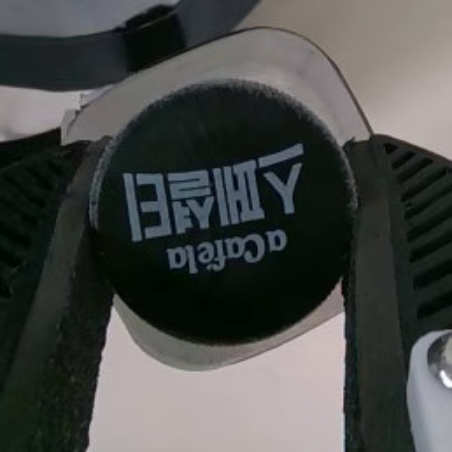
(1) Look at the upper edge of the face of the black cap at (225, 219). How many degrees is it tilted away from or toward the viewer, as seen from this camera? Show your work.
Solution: Normal (right, down, forward): [-0.07, 0.18, -0.98]
Result: Toward the viewer by 10 degrees
